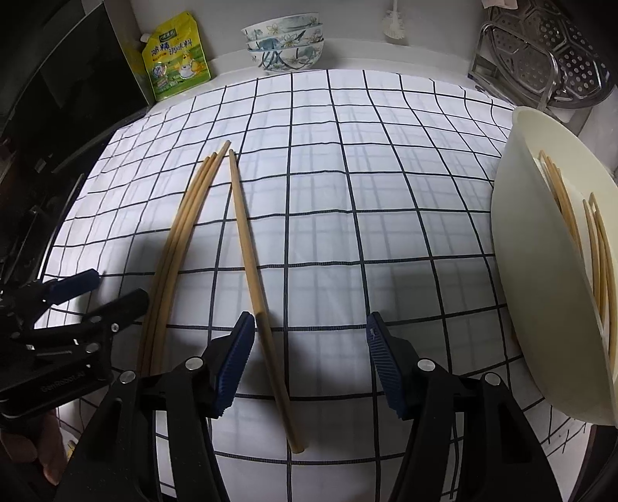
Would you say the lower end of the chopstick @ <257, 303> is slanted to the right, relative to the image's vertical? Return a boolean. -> True
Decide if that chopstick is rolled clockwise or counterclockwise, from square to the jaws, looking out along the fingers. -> Counterclockwise
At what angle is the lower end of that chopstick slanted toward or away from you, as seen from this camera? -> 30° toward me
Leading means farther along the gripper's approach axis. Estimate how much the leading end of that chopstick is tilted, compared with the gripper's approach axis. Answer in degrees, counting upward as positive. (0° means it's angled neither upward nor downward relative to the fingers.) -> 49
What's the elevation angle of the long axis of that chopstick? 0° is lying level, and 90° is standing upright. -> 0°
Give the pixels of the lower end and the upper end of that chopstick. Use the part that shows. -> <300, 452> and <233, 149>
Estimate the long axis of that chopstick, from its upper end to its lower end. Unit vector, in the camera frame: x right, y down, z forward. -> [0.28, 0.84, -0.47]
